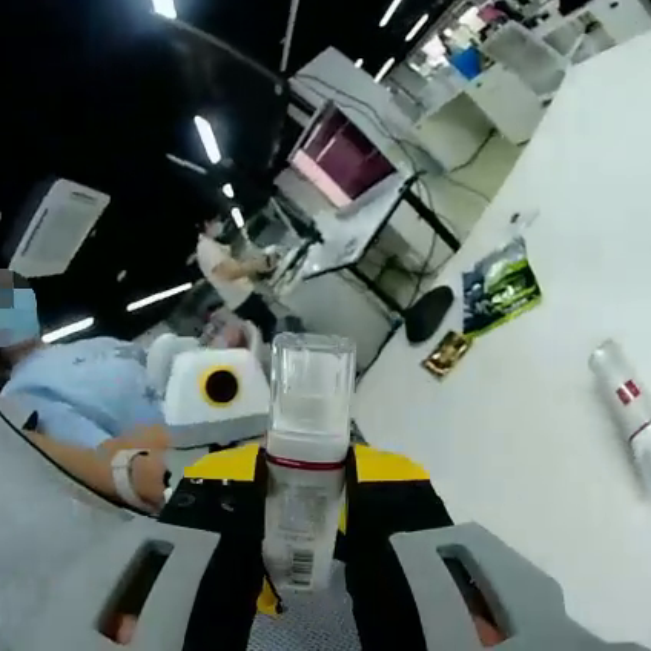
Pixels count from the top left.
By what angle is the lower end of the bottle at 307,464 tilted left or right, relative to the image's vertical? left by 5 degrees
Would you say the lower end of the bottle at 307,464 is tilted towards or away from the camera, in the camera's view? away from the camera
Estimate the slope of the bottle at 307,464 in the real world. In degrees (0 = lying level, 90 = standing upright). 38 degrees
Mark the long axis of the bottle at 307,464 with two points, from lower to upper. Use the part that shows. 295,591 and 316,334
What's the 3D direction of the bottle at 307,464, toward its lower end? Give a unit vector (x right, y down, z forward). (-0.07, 0.99, 0.15)
